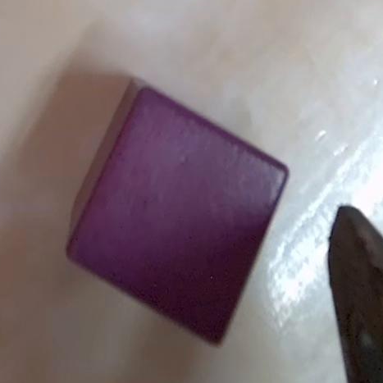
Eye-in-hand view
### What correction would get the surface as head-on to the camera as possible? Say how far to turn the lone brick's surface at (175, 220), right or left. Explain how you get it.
Normal (right, down, forward): (0.14, 0.21, -0.97)
Result: turn it left by 7 degrees

